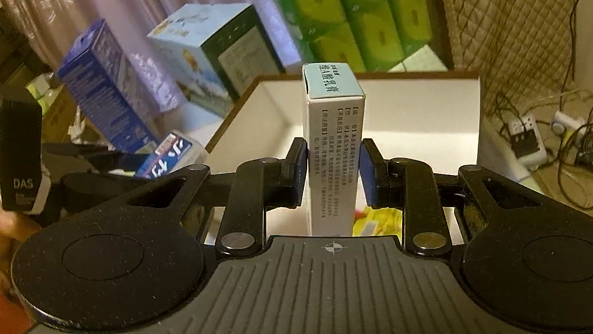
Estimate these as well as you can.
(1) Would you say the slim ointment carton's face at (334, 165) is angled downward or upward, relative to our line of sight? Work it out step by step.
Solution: Normal (right, down, forward): (0.04, 0.69, -0.73)
Result: down
